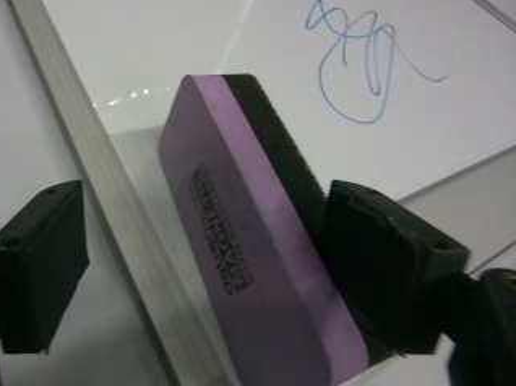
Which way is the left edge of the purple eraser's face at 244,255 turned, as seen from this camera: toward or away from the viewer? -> Away.
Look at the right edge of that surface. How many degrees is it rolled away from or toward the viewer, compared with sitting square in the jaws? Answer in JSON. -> {"direction": "toward", "degrees": 63}
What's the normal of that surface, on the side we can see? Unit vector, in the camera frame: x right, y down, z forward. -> x=-0.76, y=0.11, z=-0.63
